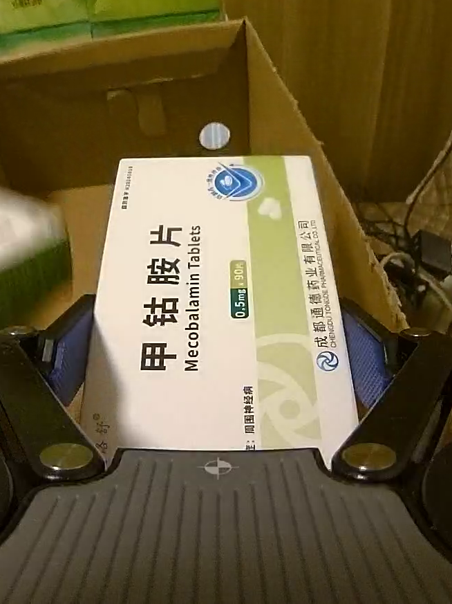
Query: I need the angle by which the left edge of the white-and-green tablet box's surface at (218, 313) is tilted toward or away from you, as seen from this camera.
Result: 1° away from me
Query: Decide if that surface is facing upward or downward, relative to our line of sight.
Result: upward
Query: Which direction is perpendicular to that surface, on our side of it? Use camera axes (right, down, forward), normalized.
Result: [-0.01, -0.53, -0.85]
